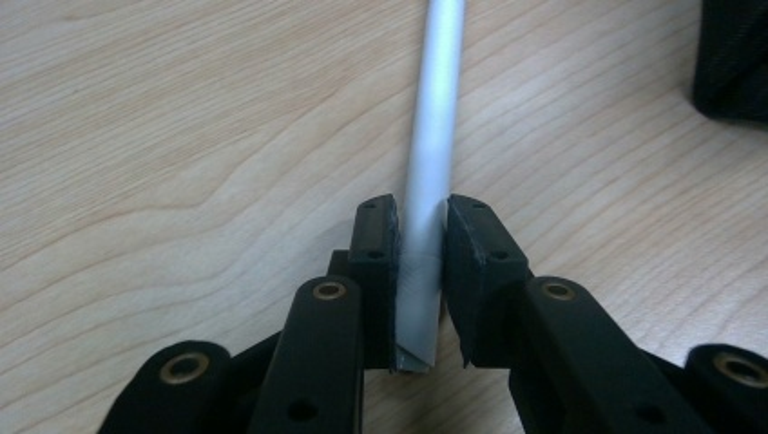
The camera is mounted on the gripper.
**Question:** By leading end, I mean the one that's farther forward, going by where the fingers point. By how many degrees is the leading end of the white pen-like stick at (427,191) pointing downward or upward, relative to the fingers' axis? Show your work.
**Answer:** Ends: upper (447,0); lower (409,370)
Axis, lower to upper (right, down, forward): [0.13, -0.95, 0.29]
Fingers: [0.00, -0.30, 0.95]
Result: 56 degrees up

